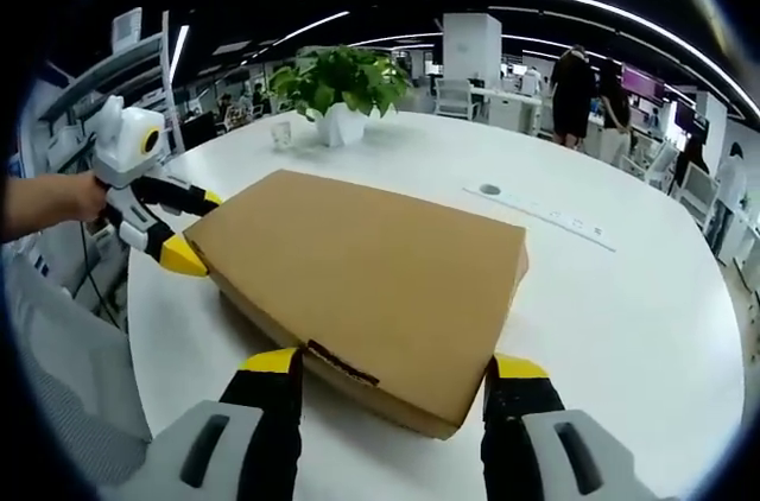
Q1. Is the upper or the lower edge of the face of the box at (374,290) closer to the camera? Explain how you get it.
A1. Normal (right, down, forward): x=-0.08, y=-0.75, z=-0.66
Result: the lower edge

